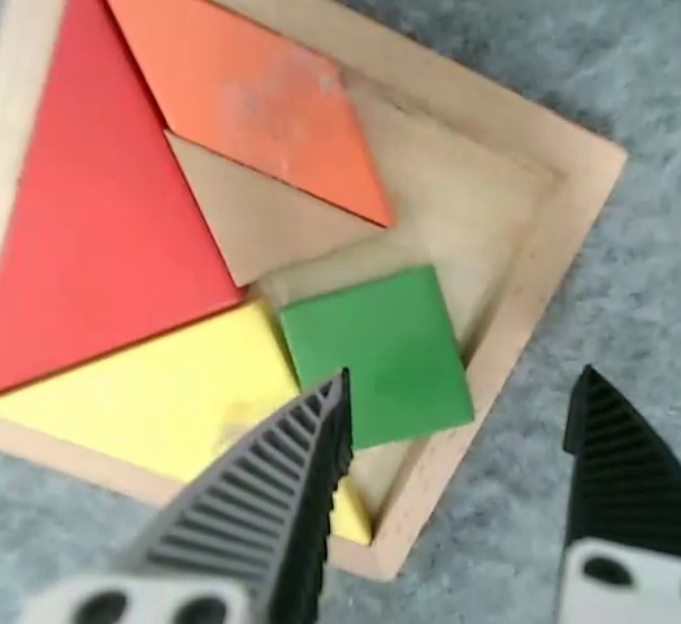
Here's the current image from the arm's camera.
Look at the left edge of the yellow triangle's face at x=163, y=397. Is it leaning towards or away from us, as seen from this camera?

away

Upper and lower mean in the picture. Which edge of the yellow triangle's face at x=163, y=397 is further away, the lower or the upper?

lower

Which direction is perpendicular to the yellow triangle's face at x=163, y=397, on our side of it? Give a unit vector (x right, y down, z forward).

x=-0.09, y=0.31, z=-0.95

